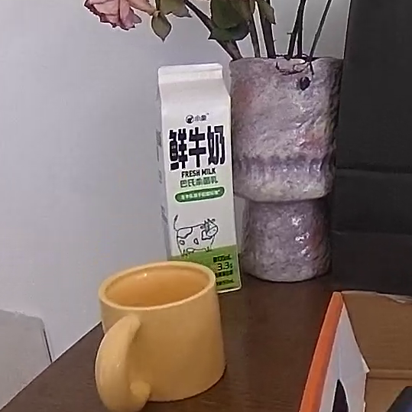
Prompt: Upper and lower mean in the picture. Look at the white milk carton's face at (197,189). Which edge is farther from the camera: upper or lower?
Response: the lower edge

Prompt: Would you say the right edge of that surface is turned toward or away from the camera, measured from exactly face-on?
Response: away from the camera

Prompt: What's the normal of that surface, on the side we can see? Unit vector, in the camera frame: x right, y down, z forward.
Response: x=0.19, y=0.20, z=-0.96

